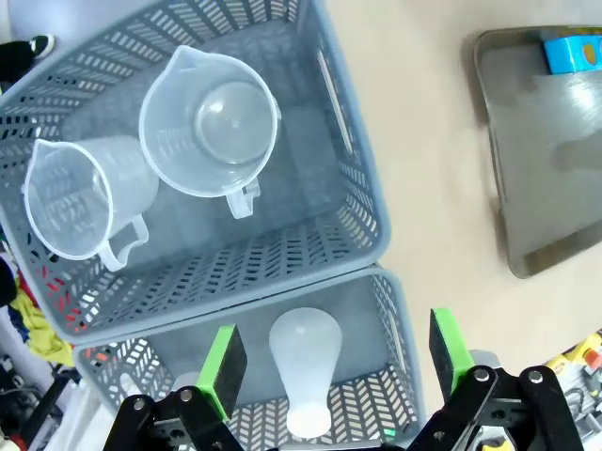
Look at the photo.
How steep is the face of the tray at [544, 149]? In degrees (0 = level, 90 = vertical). 1 deg.
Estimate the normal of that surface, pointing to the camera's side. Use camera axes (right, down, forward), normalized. (0.01, 0.30, -0.95)
